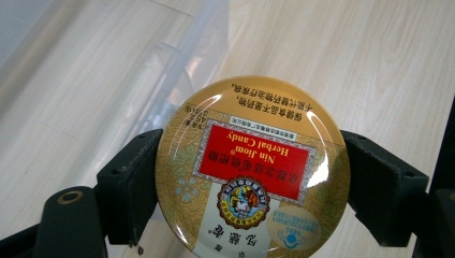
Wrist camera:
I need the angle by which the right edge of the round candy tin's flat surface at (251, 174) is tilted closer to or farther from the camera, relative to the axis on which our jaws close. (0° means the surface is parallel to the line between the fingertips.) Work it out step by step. Normal (right, down, forward): x=-0.01, y=-0.08, z=-1.00
Line between the fingertips: x=1.00, y=0.01, z=0.00
Result: Closer by 1 deg.
